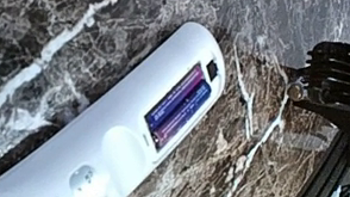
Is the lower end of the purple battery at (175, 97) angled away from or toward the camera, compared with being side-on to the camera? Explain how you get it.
Ends: lower (147, 125); upper (203, 68)
Axis, upper to lower (right, down, forward): x=-0.57, y=0.56, z=-0.60
Result: toward
